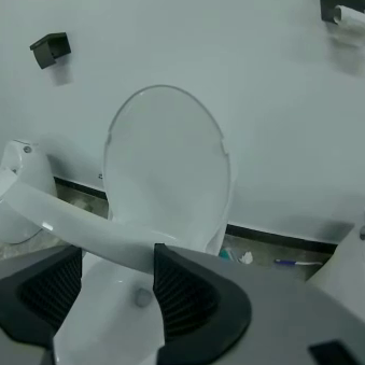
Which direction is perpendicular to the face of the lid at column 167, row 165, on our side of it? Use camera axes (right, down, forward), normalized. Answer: [-0.22, 0.45, -0.86]
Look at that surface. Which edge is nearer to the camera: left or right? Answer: the right edge
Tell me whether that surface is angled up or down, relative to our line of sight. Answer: down
